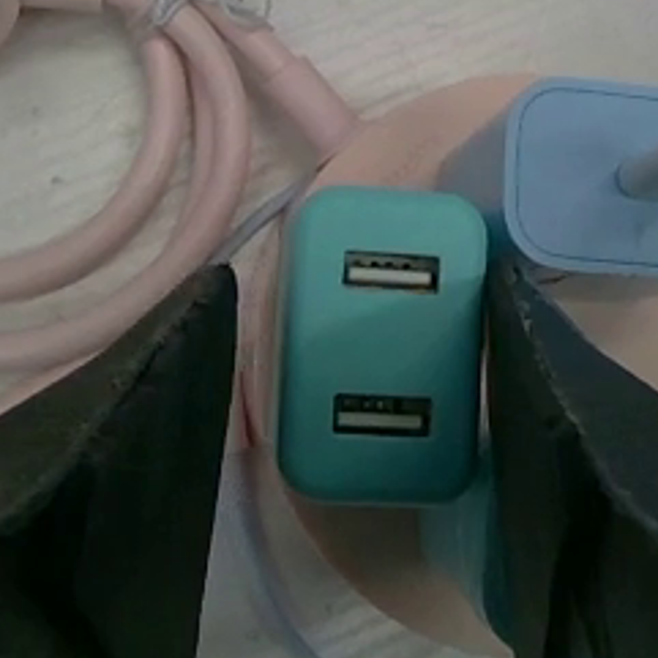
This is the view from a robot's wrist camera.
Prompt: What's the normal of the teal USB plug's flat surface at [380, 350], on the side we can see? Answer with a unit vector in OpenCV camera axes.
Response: x=0.08, y=-0.01, z=-1.00

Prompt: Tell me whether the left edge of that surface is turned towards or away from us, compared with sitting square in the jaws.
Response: towards

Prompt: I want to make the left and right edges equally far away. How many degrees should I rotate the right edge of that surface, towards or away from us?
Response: turn it towards us by 7°

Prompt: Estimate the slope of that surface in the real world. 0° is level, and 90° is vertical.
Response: 5°

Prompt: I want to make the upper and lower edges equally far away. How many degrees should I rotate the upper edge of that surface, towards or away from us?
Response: turn it away from us by 1°

